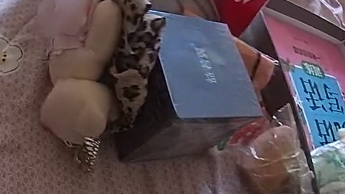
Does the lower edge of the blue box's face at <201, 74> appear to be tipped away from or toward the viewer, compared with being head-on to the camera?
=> Toward the viewer
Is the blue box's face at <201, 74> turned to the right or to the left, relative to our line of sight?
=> To the right
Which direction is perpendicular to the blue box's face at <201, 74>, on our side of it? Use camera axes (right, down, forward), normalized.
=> x=0.52, y=-0.46, z=-0.72
